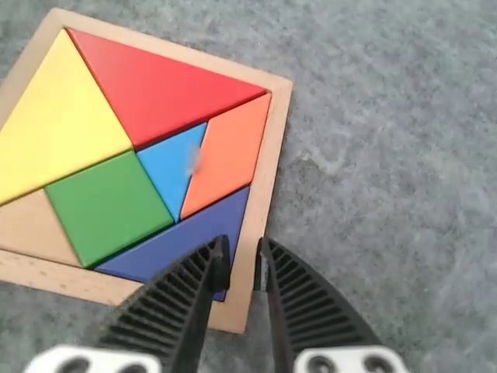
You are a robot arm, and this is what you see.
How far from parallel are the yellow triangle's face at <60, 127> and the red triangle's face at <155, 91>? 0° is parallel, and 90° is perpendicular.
1 degree.
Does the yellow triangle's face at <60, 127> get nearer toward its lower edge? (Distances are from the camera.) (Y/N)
Y
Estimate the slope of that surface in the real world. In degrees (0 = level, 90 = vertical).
3 degrees.
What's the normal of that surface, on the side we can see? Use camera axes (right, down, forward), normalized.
x=0.15, y=-0.38, z=-0.91
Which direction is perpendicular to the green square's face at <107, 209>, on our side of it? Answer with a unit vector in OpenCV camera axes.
x=0.18, y=-0.33, z=-0.93
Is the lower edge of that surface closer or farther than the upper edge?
Closer.
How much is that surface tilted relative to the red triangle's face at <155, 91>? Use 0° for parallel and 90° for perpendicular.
2 degrees.
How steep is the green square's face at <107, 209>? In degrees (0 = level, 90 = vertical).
1 degree.
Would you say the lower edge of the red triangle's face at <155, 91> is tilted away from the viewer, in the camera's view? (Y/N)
N
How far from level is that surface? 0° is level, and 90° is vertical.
2 degrees.
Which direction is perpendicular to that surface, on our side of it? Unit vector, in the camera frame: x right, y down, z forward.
x=0.17, y=-0.37, z=-0.91
